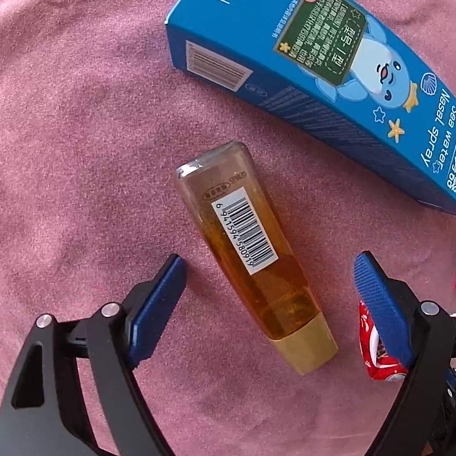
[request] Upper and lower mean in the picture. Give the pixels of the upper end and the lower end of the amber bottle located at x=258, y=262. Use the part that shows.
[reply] x=207, y=152 and x=315, y=369
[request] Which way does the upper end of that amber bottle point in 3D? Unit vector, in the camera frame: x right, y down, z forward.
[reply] (-0.42, -0.85, -0.32)
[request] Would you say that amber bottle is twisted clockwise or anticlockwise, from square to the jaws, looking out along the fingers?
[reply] anticlockwise
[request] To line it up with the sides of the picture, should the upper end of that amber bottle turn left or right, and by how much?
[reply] turn it 26° right
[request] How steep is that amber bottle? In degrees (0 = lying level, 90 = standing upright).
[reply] 1°
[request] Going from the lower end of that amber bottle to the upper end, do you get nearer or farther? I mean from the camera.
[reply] nearer
